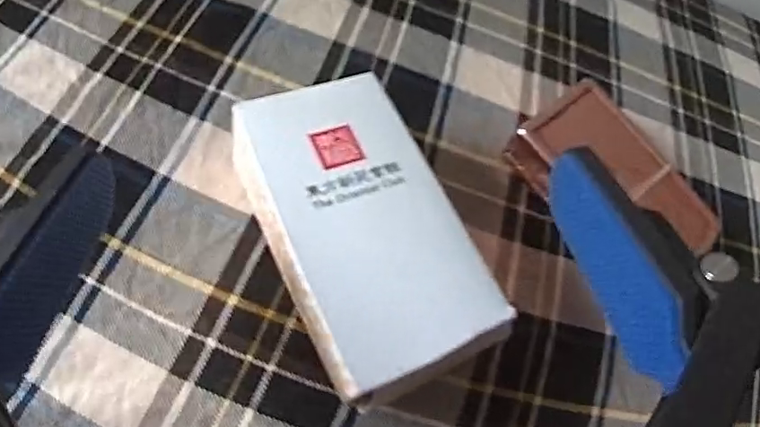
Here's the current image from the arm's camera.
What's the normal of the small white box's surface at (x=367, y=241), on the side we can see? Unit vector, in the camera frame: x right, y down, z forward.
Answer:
(0.19, -0.45, -0.87)
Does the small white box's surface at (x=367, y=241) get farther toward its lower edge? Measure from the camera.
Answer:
no
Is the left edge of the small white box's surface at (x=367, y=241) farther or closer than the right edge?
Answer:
closer
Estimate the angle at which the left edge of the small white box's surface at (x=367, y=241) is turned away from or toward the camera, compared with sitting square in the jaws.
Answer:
toward by 6 degrees
